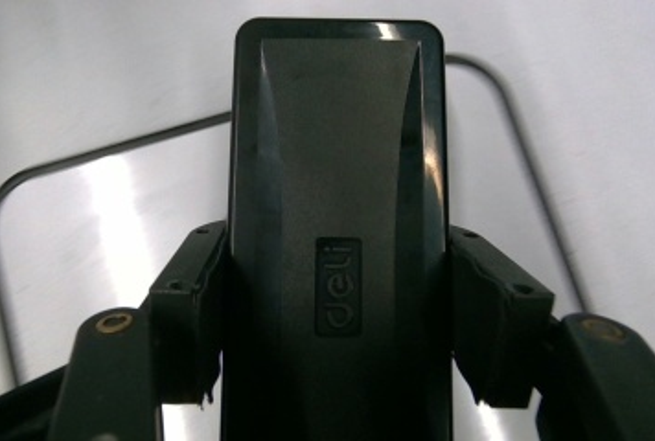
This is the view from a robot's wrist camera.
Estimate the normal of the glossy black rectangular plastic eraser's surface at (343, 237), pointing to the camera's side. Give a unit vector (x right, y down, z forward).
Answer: (0.06, -0.10, -0.99)
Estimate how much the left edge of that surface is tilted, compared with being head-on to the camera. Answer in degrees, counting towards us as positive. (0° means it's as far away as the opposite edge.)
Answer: 6
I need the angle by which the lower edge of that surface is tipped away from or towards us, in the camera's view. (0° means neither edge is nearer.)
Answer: 3° towards.
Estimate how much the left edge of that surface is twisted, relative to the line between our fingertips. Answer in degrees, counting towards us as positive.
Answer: -2
